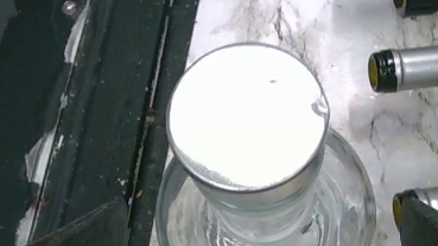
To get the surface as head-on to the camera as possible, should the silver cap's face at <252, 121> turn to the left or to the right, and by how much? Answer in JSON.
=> {"turn": "right", "degrees": 3}
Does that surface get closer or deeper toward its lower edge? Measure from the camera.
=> Closer.
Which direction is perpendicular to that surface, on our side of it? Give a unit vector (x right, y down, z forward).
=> (-0.11, -0.34, -0.93)
